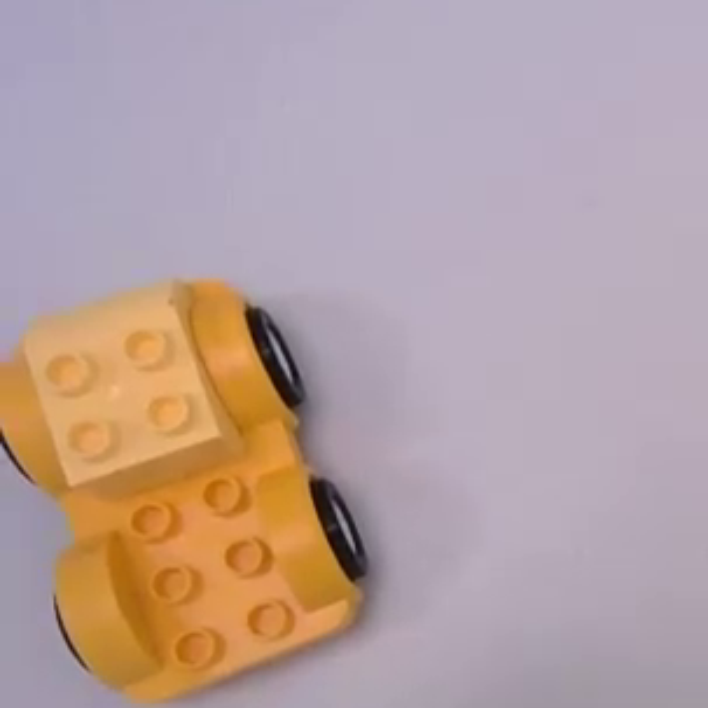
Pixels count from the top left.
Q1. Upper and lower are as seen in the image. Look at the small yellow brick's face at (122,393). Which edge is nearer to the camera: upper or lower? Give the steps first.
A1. Normal (right, down, forward): (-0.17, -0.30, -0.94)
Result: Lower.

